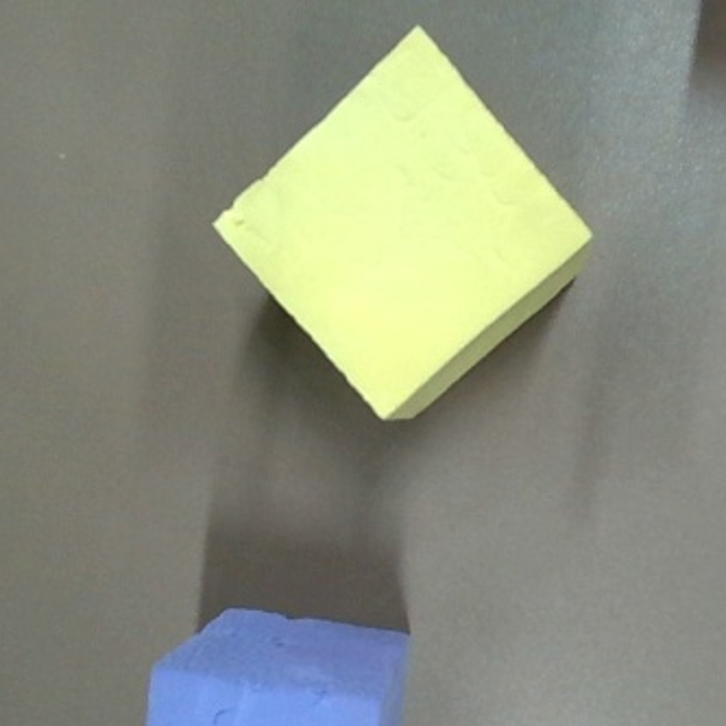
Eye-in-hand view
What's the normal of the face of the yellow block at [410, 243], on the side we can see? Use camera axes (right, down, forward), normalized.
x=-0.18, y=-0.06, z=-0.98
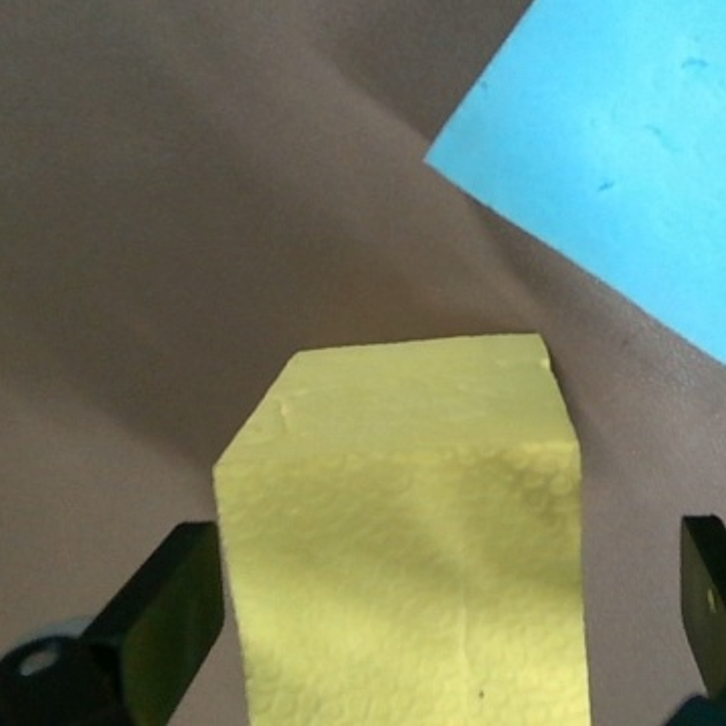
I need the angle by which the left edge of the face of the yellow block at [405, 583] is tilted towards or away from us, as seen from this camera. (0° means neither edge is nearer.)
Away from us by 4°.
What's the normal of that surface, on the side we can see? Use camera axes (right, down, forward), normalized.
x=-0.13, y=0.28, z=-0.95
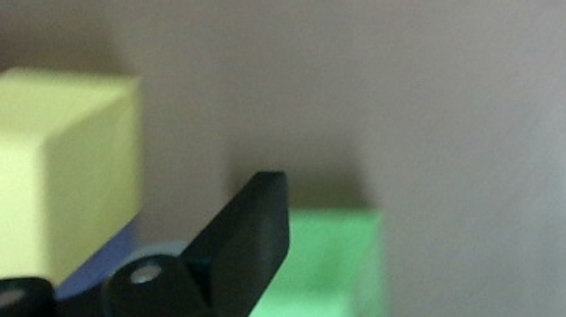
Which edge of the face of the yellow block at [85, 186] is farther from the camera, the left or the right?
The right edge.
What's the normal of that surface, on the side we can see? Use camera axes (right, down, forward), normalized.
x=0.94, y=0.12, z=-0.31
